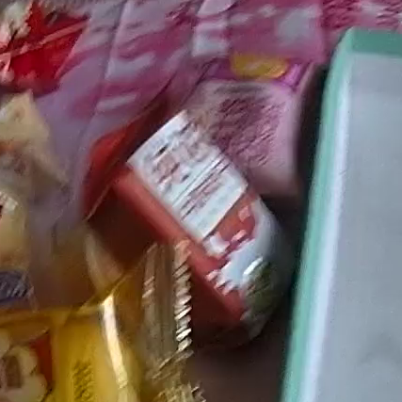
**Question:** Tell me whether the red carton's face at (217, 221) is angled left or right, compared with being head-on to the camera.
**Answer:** Right

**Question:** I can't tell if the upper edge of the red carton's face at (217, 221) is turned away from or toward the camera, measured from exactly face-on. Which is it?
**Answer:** Away from the camera

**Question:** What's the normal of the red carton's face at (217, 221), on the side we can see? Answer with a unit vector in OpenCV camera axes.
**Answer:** x=0.60, y=-0.38, z=-0.71

